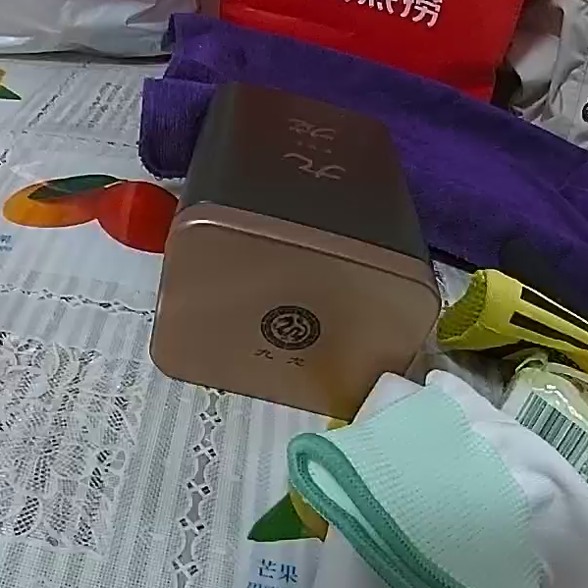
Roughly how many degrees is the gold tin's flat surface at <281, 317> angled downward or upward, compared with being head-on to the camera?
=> down by 38°
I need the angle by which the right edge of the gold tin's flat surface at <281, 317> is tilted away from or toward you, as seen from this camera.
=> toward by 2°
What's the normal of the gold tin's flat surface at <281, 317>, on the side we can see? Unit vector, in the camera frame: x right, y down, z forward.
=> [0.00, 0.59, -0.81]
